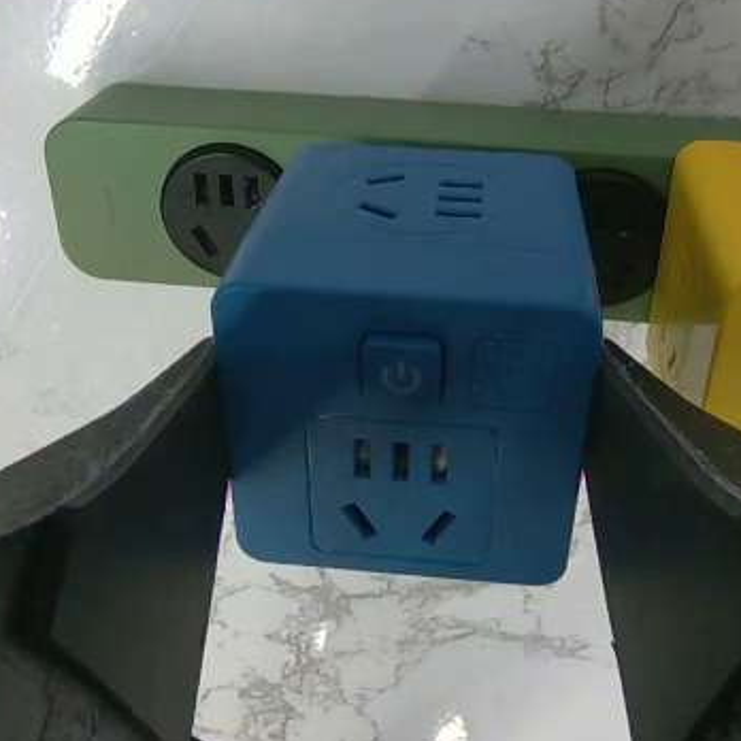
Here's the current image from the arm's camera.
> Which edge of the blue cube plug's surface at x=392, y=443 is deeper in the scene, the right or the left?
left
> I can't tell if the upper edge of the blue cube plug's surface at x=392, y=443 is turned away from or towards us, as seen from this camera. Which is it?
towards
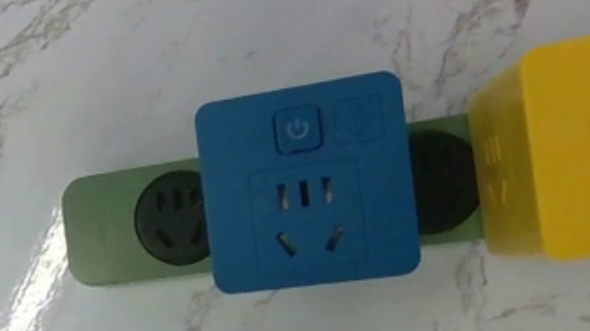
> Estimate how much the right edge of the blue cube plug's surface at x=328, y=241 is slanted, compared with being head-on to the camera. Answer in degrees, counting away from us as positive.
5
